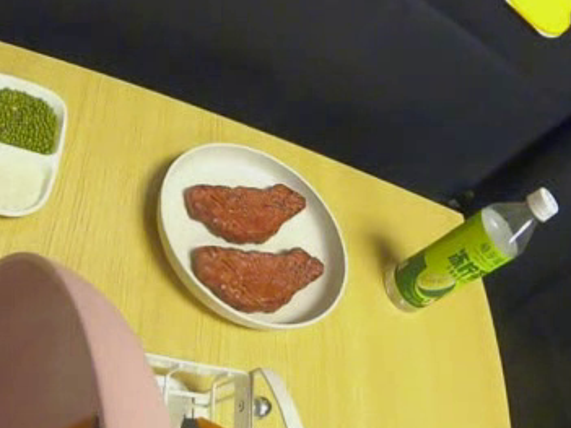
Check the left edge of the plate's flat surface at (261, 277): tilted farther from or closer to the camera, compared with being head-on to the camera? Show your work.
Normal (right, down, forward): x=0.56, y=-0.52, z=-0.64
Result: closer
